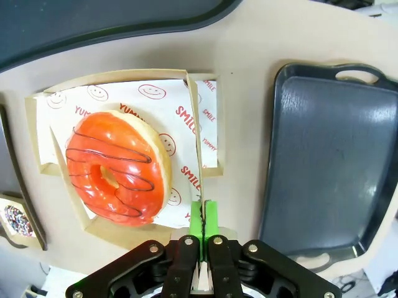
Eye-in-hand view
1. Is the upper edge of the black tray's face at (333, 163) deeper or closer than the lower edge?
closer
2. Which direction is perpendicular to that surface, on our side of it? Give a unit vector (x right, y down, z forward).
x=-0.05, y=0.36, z=-0.93
